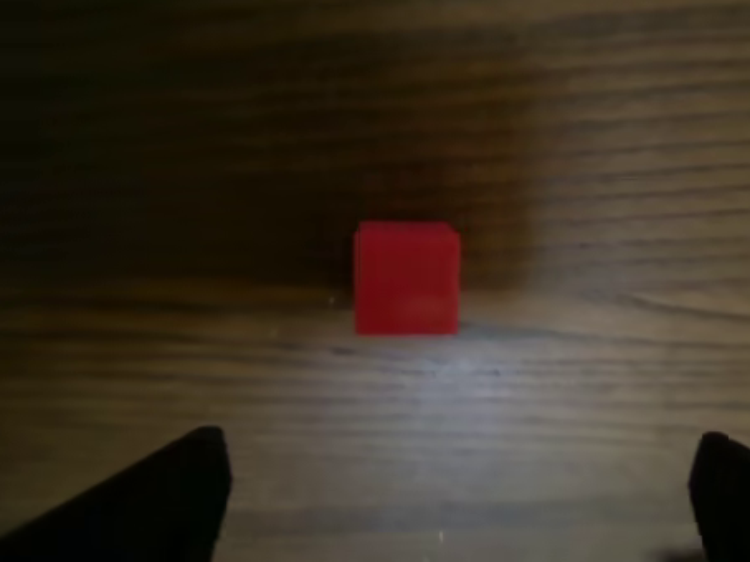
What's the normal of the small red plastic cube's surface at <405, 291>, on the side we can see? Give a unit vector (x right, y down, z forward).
[-0.03, 0.20, -0.98]
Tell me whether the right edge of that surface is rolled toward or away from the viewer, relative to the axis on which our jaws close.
Away.
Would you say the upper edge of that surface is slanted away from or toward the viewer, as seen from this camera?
Toward.
